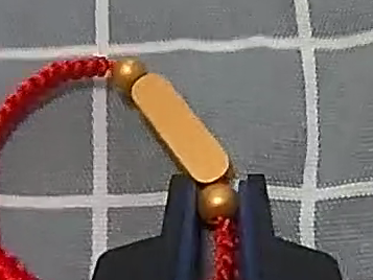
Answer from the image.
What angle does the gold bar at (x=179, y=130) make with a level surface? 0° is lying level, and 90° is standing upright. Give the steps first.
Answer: Ends: upper (x=138, y=78); lower (x=220, y=181)
Axis, lower to upper (right, down, forward): [-0.55, -0.69, 0.48]
Up: [-0.10, -0.42, -0.90]
Result: 5°
